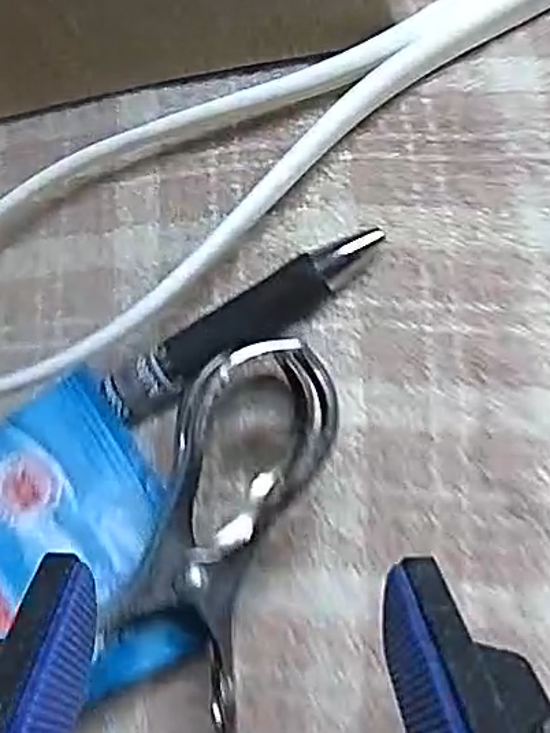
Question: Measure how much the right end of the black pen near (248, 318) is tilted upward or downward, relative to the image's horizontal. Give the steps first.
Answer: Ends: right (384, 233); left (113, 403)
Result: 32° upward

